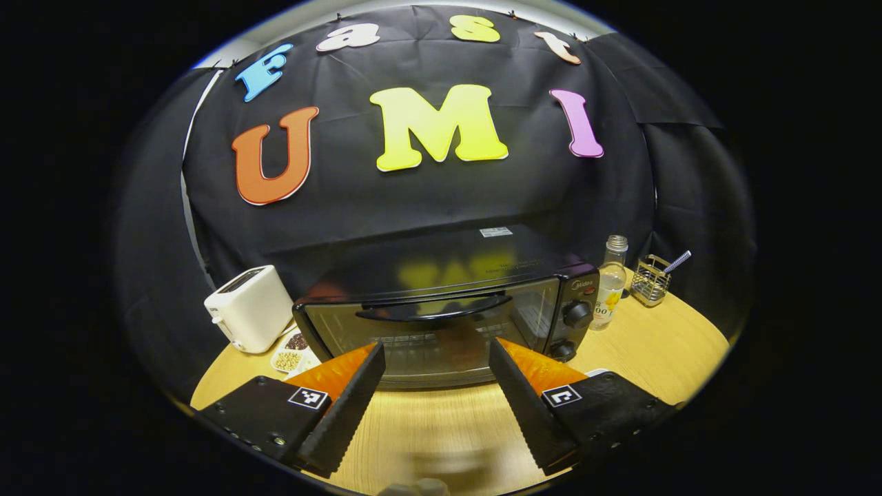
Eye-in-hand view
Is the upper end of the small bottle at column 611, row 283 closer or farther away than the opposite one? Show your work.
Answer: Ends: upper column 617, row 235; lower column 597, row 331
Axis, lower to upper (right, down, forward): (-0.03, -0.99, -0.17)
Result: Closer
